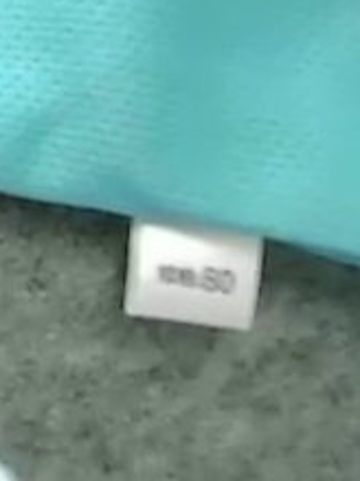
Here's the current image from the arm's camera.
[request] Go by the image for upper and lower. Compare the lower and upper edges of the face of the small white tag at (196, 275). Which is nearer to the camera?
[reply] The upper edge
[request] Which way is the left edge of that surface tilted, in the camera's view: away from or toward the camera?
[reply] Toward
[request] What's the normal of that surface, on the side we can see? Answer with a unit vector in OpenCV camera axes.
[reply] x=0.29, y=0.42, z=-0.86
